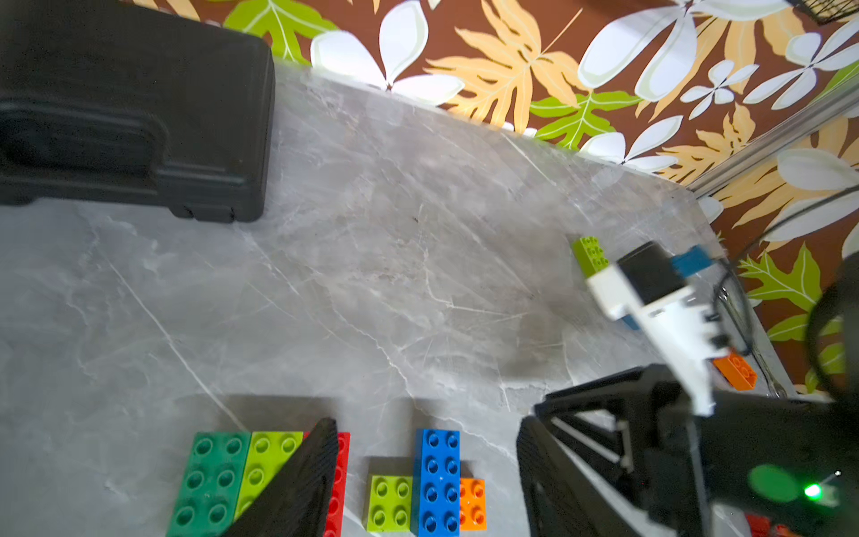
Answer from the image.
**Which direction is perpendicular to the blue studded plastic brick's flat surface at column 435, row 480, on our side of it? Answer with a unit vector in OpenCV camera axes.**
[0.33, -0.43, -0.84]

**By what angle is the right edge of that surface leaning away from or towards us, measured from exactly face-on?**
20° away from us

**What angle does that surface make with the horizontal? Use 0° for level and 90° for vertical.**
1°

